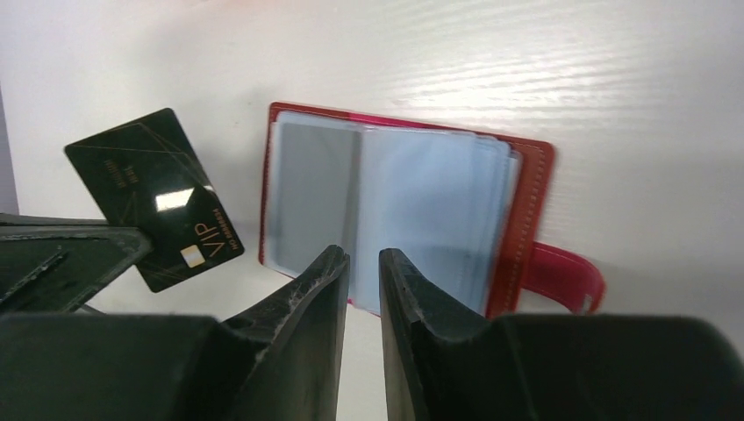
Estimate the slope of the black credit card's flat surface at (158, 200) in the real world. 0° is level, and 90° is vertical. 47°
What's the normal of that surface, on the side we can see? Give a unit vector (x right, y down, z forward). (0.26, 0.17, -0.95)
